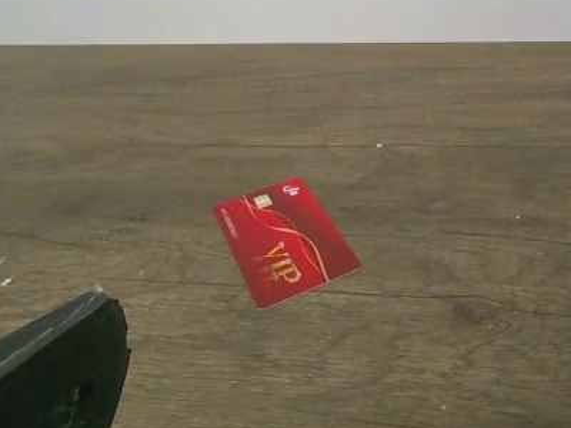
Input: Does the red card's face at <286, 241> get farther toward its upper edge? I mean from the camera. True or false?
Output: True.
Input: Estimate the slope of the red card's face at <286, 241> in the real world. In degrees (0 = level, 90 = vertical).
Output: 0 deg.
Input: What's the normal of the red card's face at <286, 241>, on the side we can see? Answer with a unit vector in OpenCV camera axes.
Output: [-0.13, -0.76, -0.64]
